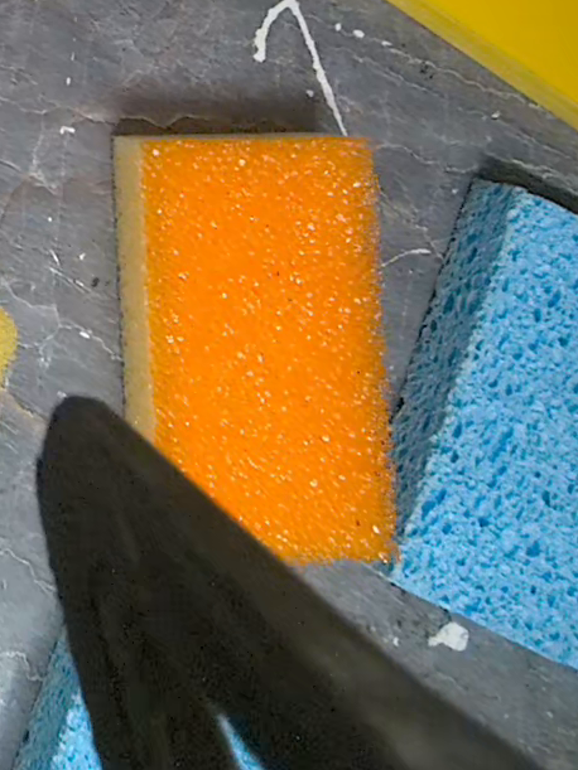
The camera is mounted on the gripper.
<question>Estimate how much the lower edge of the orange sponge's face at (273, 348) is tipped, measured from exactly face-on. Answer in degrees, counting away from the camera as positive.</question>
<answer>18</answer>
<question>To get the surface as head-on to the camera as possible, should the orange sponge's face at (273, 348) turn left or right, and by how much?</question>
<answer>turn it 37 degrees left</answer>
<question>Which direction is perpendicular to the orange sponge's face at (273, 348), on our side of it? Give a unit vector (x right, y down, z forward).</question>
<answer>[0.59, 0.28, -0.76]</answer>
